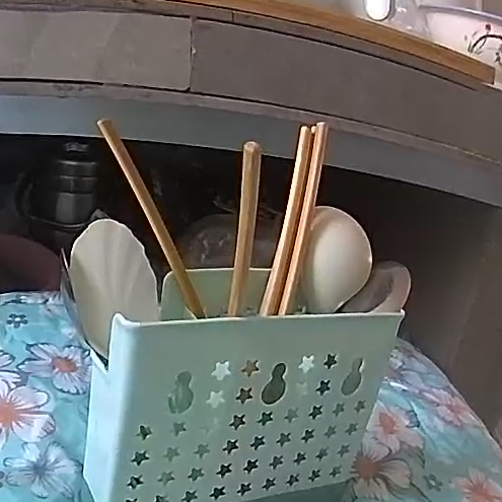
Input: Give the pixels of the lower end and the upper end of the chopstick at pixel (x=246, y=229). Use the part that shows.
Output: (x=234, y=317) and (x=253, y=141)
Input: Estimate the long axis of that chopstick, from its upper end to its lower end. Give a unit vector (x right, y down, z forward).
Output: [-0.13, 0.73, 0.68]
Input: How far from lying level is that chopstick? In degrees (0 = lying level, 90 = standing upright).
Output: 69°
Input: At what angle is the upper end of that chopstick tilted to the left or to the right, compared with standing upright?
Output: left by 3°
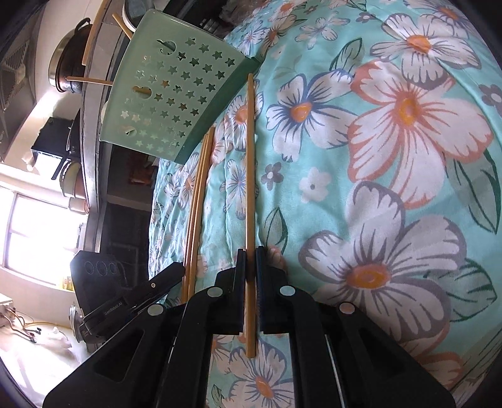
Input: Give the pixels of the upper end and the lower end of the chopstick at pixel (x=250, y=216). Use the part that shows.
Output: (x=250, y=73) and (x=250, y=357)
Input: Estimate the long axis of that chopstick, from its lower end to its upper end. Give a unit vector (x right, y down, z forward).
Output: [0.00, -0.97, 0.25]
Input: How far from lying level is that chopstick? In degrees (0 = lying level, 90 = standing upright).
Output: 0°
